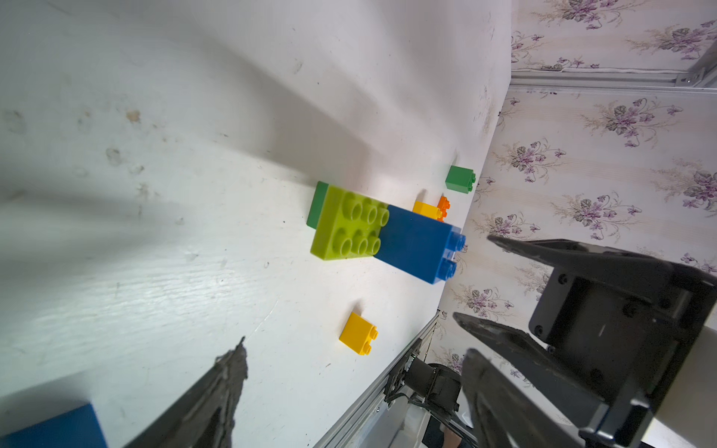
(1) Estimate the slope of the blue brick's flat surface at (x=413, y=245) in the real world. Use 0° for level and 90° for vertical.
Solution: 85 degrees
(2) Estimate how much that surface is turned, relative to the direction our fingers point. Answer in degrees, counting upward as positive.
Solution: 27
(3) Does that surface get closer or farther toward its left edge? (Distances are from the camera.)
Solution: Farther
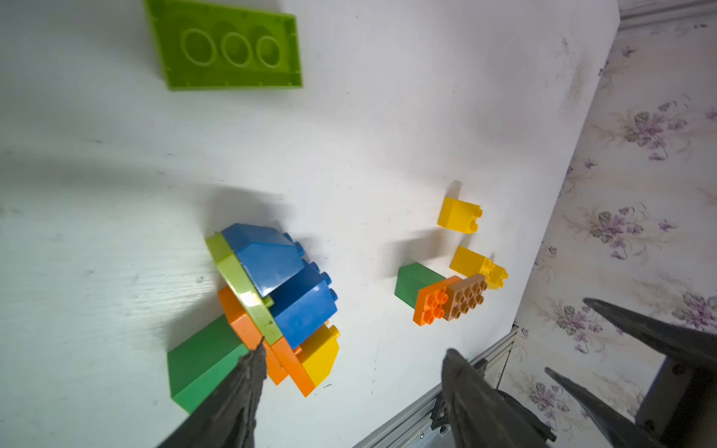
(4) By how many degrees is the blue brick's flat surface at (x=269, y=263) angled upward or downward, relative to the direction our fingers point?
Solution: Up by 8 degrees
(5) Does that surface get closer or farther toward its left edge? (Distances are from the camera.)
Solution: Closer
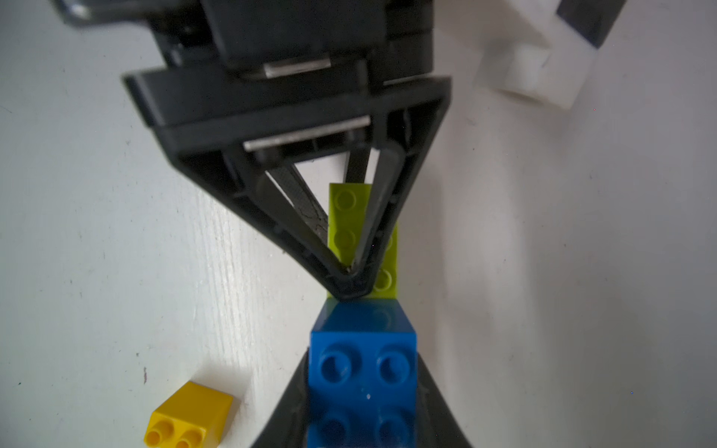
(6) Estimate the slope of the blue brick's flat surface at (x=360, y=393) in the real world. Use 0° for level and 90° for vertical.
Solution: 9 degrees
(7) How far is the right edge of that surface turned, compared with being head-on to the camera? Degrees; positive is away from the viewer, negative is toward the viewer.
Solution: 0
